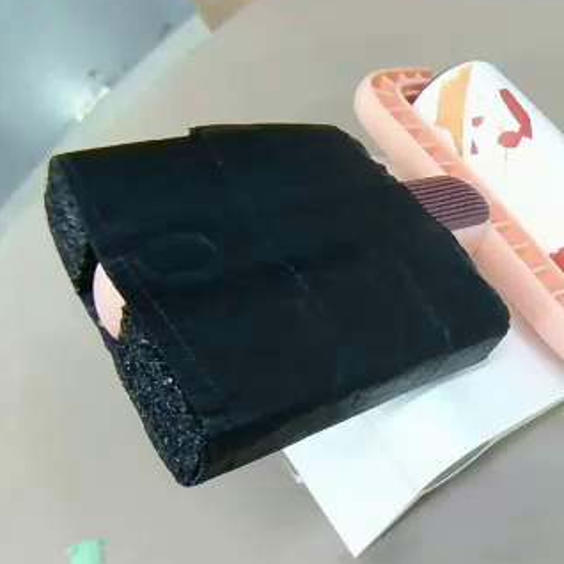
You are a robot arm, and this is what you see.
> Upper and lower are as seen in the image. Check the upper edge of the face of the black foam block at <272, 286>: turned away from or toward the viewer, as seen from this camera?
Away
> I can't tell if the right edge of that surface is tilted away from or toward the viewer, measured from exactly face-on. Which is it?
Away
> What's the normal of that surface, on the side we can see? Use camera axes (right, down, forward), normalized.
x=0.31, y=-0.63, z=-0.72
